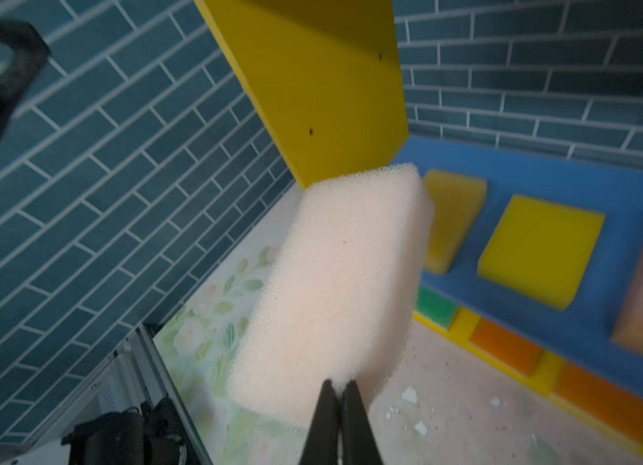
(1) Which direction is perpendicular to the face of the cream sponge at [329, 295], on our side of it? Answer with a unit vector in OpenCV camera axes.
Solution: x=-0.56, y=-0.54, z=-0.63
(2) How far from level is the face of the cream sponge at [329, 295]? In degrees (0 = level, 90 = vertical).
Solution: 12°.
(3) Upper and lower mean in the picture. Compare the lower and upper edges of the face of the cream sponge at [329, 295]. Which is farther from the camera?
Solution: Upper.
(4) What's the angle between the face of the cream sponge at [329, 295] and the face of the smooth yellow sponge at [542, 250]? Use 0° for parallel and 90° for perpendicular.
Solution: 11°.
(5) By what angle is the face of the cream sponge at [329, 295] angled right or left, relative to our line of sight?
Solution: 36° left.
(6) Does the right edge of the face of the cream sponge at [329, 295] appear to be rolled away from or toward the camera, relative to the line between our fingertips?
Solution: Toward.
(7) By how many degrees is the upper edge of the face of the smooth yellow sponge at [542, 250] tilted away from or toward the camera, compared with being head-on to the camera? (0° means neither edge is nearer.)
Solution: 33° away.
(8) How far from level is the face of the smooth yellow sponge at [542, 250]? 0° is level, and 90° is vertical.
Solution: 2°.
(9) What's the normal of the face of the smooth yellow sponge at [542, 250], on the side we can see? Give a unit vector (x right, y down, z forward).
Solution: x=-0.39, y=-0.58, z=-0.71
